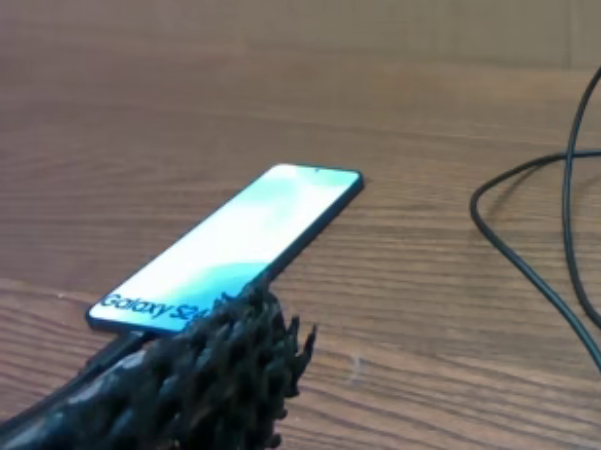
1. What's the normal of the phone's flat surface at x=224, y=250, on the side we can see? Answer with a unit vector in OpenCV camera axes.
x=-0.24, y=-0.81, z=-0.53
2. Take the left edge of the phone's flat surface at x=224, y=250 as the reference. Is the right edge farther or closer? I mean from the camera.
closer
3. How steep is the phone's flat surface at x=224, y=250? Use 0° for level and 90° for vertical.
1 deg
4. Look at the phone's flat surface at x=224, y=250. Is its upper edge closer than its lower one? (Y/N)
N
